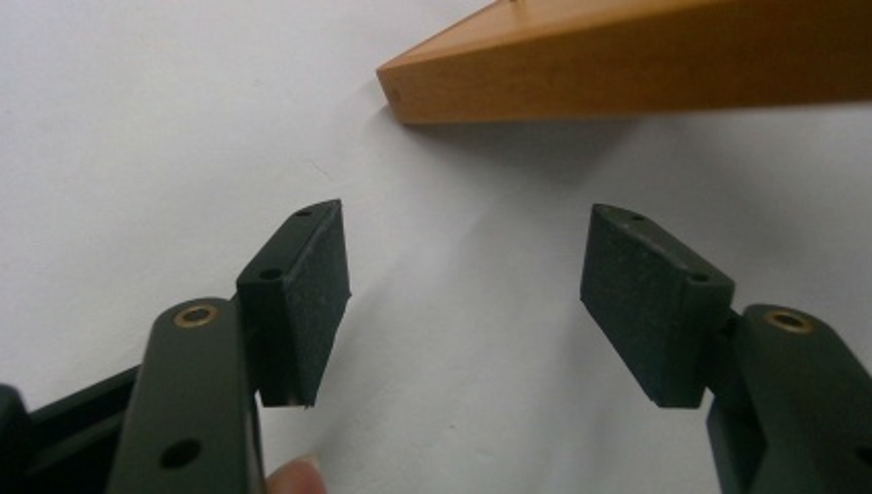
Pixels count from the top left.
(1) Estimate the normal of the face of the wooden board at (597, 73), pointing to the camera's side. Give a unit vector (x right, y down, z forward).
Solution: [-0.73, 0.55, -0.41]
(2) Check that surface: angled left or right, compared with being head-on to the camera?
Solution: Left.
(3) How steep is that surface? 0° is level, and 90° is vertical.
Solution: 90 deg.
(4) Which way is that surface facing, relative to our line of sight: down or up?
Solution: Down.
